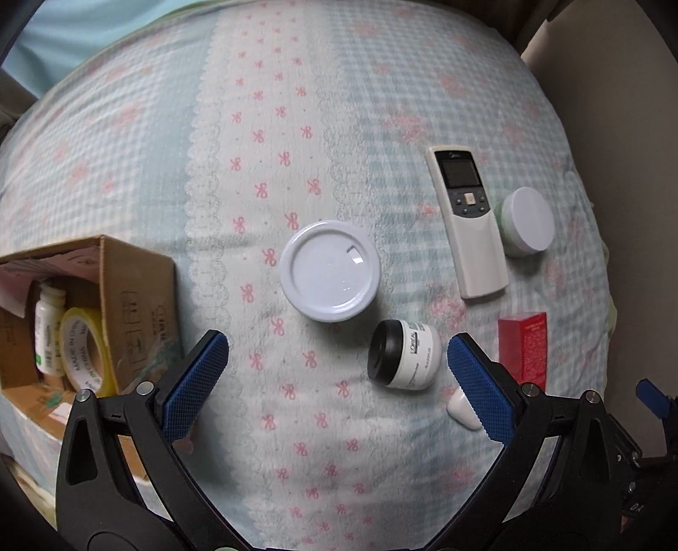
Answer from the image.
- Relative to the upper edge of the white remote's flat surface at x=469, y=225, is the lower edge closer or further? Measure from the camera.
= Closer.
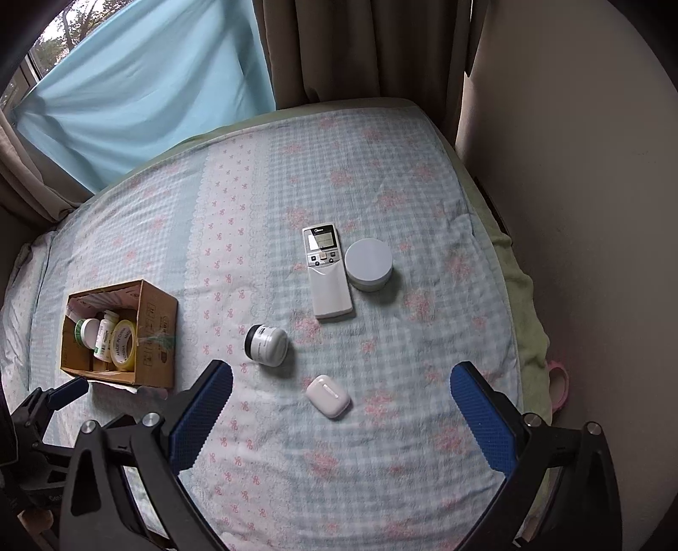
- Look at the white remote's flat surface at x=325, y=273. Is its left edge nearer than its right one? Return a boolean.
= False
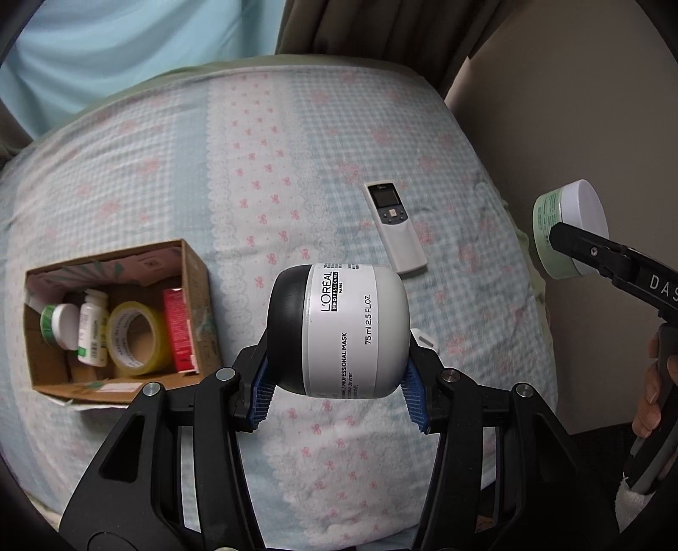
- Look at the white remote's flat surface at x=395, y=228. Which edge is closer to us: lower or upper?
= Lower.
